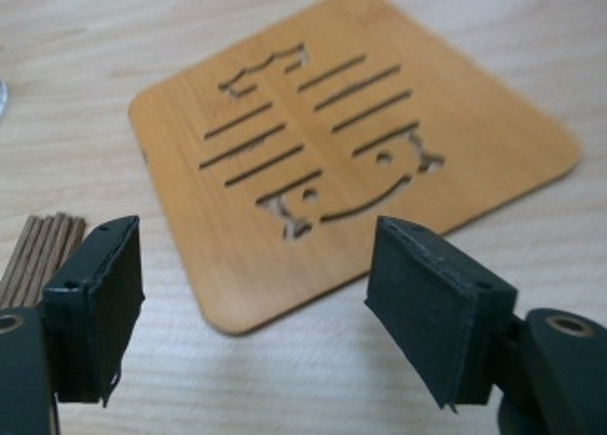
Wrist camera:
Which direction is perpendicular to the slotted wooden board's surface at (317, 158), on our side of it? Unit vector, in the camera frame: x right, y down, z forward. x=-0.09, y=-0.50, z=-0.86
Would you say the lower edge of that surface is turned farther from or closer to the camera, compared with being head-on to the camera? closer
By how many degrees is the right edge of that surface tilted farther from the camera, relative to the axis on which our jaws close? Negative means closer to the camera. -16
